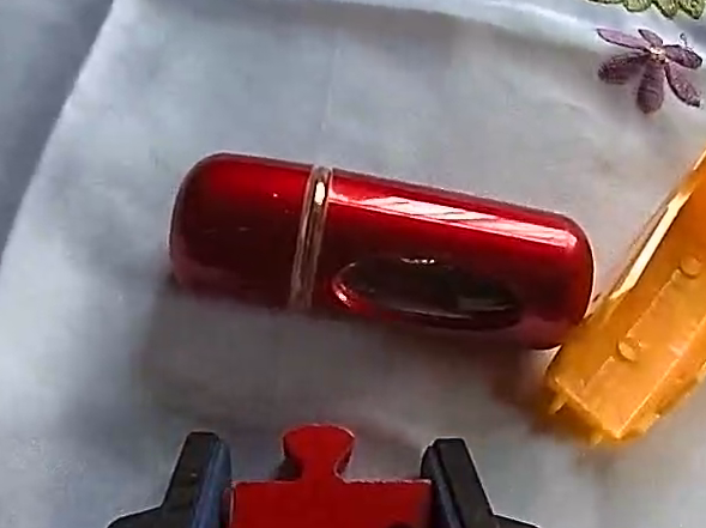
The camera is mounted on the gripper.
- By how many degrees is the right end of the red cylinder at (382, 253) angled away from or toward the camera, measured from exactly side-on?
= Away by 4 degrees.
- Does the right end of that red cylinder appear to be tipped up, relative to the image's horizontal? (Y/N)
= N
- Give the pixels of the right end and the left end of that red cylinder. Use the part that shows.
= (591, 289) and (172, 218)
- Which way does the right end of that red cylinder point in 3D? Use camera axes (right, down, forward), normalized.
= (0.99, 0.16, 0.03)
